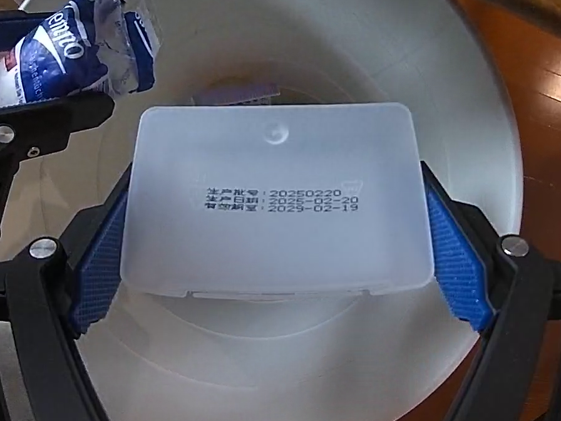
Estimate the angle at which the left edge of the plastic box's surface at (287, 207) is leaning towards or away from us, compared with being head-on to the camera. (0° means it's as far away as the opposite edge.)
Away from us by 1 degree
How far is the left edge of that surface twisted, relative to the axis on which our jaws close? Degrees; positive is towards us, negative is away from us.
-2
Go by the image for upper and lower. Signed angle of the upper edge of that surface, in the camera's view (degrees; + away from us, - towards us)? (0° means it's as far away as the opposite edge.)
12
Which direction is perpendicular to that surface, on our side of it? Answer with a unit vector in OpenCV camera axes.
(-0.03, -0.19, -0.98)
